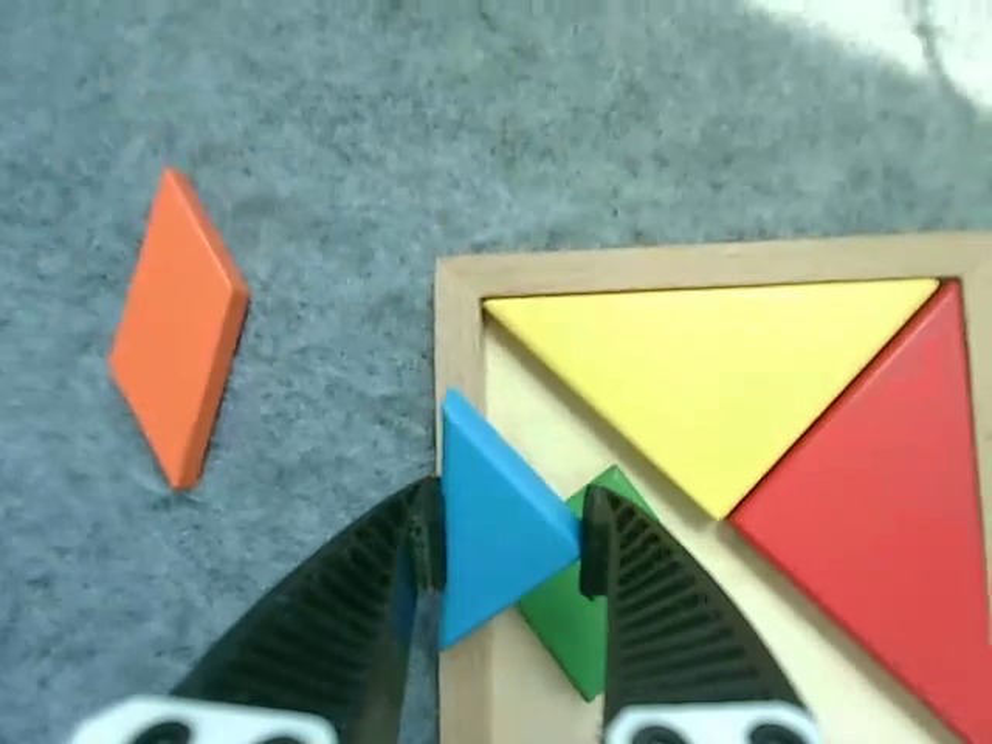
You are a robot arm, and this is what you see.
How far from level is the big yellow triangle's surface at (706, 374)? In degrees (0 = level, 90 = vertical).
2 degrees
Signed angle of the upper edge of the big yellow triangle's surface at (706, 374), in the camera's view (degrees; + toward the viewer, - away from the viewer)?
-7
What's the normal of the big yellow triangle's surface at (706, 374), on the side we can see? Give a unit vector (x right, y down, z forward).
x=-0.12, y=-0.12, z=-0.99
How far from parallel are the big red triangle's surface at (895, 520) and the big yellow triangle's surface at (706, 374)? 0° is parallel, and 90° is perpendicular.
2 degrees
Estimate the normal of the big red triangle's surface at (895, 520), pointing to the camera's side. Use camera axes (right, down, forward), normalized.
x=-0.10, y=-0.09, z=-0.99
